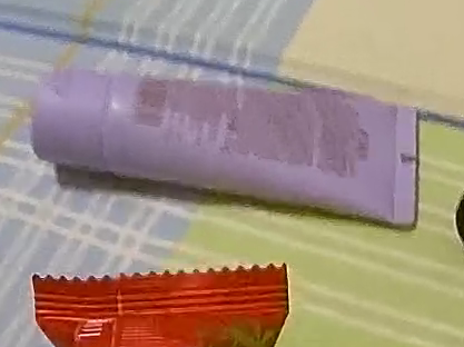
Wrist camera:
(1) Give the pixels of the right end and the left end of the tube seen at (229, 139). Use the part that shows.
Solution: (424, 168) and (33, 115)
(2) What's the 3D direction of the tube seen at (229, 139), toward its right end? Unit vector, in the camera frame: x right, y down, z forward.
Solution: x=0.99, y=0.13, z=0.02
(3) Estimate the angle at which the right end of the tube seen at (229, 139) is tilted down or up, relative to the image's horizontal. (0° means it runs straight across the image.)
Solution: 8° down
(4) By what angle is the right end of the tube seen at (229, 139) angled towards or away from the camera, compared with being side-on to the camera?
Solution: 1° away
